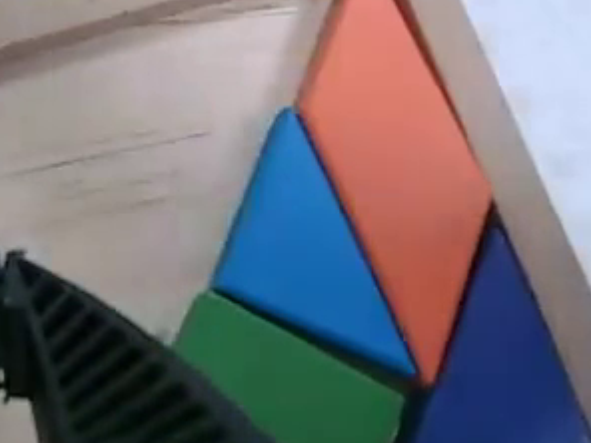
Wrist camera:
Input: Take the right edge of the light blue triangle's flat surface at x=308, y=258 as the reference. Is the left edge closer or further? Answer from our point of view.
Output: closer
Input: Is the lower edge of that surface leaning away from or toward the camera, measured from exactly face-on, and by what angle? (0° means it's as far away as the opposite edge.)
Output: 8° toward the camera
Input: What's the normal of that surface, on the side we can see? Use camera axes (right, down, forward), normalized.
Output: x=0.27, y=-0.17, z=-0.95
